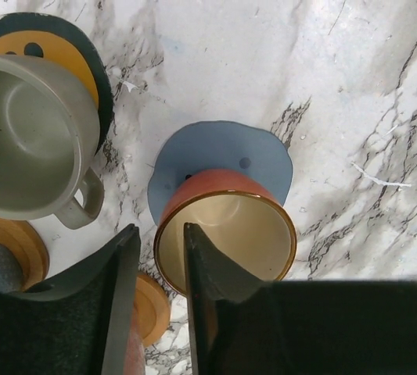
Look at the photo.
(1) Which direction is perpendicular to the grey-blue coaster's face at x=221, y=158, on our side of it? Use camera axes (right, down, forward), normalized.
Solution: (0.08, 0.43, -0.90)
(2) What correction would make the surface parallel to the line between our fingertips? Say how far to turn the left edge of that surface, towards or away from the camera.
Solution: turn it towards the camera by 1°
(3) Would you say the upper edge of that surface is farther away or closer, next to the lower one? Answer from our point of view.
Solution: closer
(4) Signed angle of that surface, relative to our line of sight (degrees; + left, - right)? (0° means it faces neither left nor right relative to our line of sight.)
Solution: -7
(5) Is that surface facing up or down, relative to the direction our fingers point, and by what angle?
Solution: up by 24°
